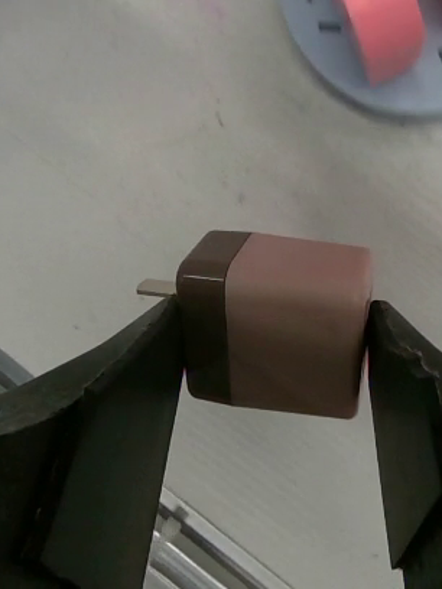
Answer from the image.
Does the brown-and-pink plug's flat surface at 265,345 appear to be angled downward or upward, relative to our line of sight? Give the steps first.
Normal (right, down, forward): [-0.31, 0.49, -0.81]
Result: Down.
